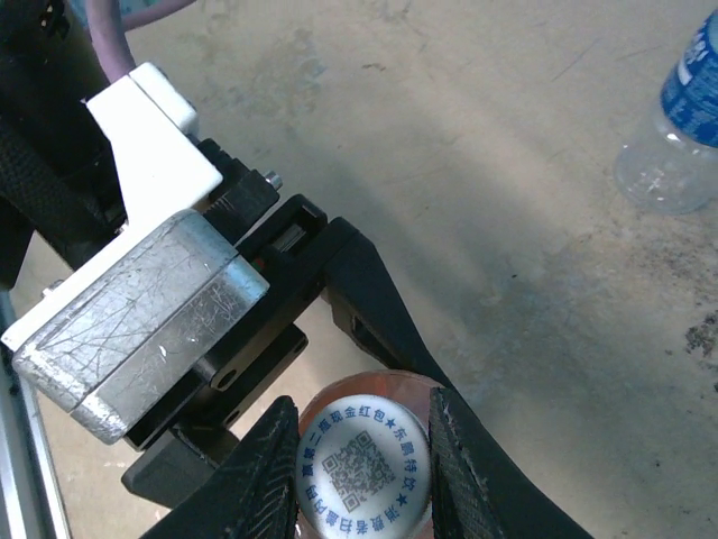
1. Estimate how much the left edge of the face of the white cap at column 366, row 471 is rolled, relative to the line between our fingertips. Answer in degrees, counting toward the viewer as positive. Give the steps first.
Normal (right, down, forward): [-0.11, -0.39, -0.91]
Line between the fingertips: [1.00, -0.01, -0.02]
Result: -5
